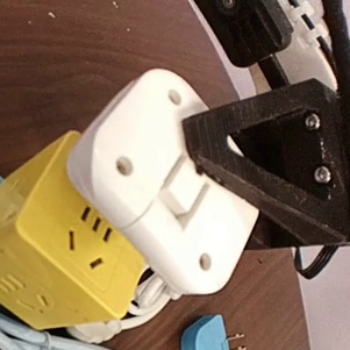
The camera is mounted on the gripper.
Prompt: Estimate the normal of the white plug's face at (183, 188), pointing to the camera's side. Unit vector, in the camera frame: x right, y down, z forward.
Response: x=0.67, y=-0.23, z=-0.71

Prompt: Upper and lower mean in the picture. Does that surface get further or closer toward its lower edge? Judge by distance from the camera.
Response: closer

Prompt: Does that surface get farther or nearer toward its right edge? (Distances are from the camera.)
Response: farther

